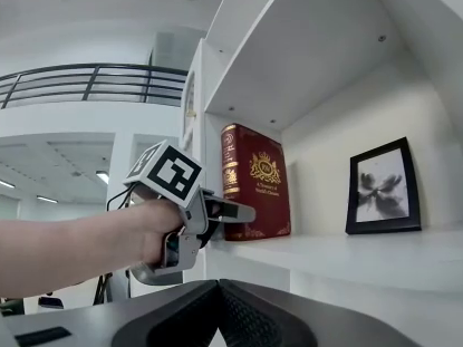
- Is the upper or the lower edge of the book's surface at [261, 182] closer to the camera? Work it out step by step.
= Normal (right, down, forward): x=0.59, y=-0.30, z=-0.75
Result: The lower edge
